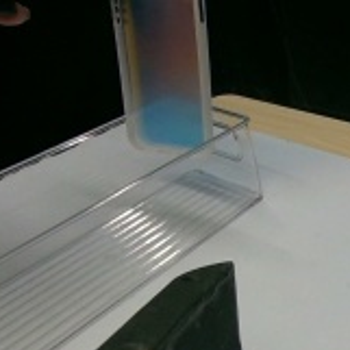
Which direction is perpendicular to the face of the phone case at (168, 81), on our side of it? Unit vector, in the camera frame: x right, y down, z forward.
(-0.52, 0.36, -0.77)

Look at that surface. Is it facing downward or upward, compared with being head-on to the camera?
Downward

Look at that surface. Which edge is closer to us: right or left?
The right edge

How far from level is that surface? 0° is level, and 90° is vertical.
79°

